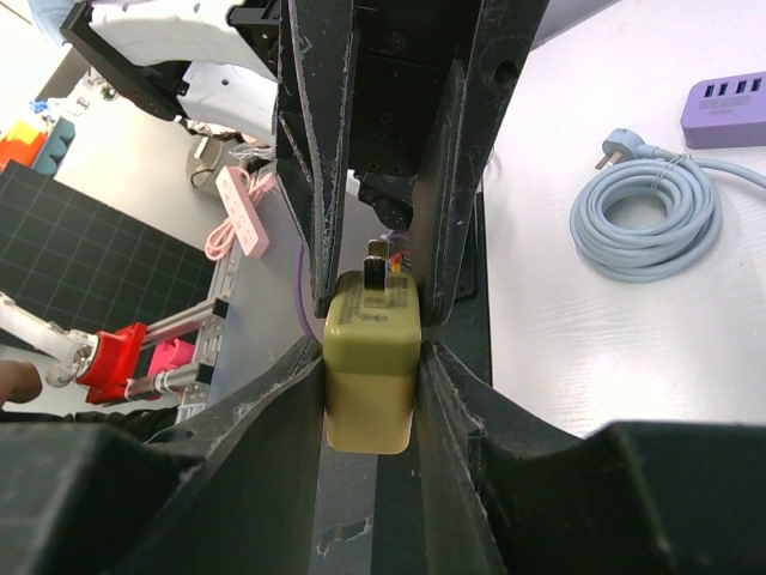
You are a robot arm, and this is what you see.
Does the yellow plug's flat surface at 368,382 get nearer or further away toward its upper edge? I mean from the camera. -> nearer
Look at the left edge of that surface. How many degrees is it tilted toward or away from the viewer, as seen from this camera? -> away from the viewer by 5 deg
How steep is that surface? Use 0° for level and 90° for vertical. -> 62 deg
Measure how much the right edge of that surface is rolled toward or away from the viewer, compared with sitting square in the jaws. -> toward the viewer by 2 deg
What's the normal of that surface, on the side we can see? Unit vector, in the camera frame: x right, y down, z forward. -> [-0.04, 0.42, -0.91]
